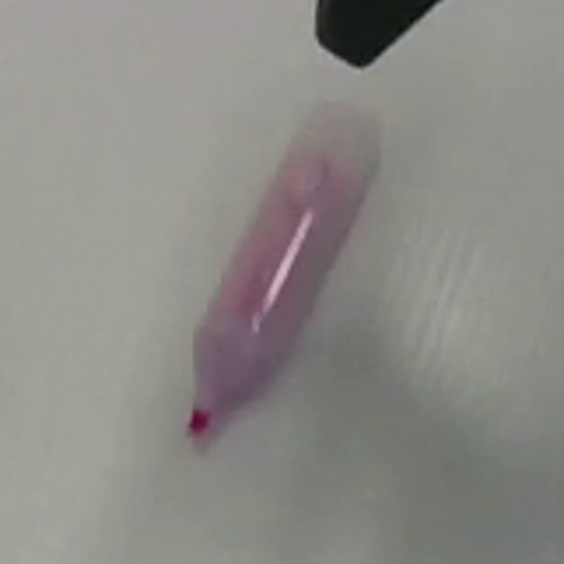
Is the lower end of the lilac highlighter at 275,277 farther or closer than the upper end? Closer
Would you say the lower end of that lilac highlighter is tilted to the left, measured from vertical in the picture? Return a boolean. True
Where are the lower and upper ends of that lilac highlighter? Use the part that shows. 193,435 and 362,110
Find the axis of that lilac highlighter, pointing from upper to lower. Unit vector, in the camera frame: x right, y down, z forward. [-0.41, 0.78, -0.47]
